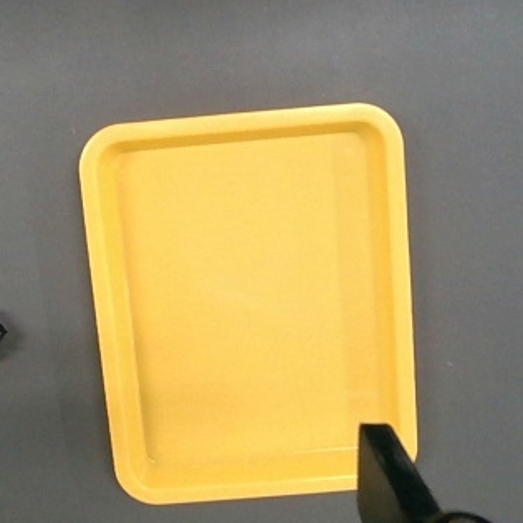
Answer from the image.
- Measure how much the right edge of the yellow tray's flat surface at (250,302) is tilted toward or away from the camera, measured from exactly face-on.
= 3° away from the camera.
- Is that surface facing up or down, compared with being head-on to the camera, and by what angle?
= 15° down.
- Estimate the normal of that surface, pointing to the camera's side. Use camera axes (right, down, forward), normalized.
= (0.07, 0.19, -0.98)
